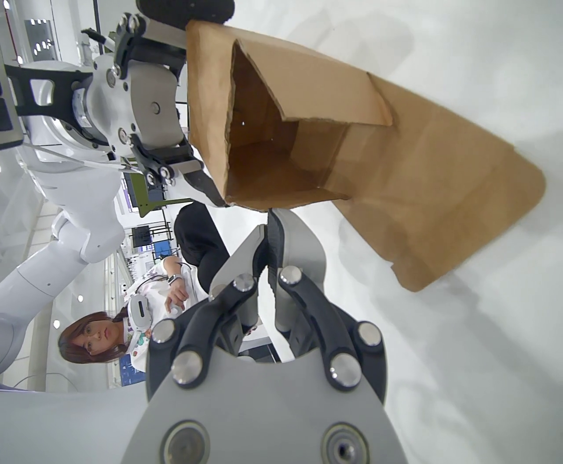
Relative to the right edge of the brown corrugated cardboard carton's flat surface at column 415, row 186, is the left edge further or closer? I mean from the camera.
Further

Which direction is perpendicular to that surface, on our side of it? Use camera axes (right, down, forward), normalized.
[-0.83, 0.24, -0.51]

